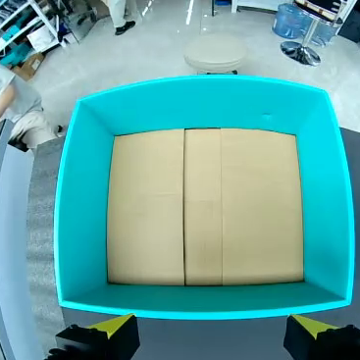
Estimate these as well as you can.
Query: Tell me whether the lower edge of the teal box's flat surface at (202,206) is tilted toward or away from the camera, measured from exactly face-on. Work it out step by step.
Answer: Normal (right, down, forward): (-0.15, -0.28, -0.95)
Result: toward
